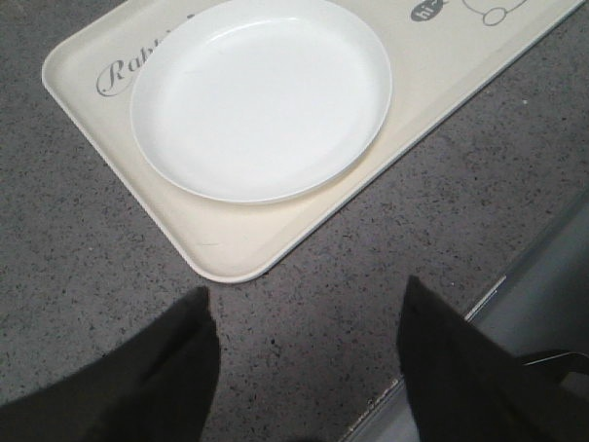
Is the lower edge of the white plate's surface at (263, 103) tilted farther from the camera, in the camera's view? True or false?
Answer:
false
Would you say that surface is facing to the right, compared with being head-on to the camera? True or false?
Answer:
false
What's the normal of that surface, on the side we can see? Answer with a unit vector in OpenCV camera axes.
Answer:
x=-0.15, y=-0.42, z=-0.89
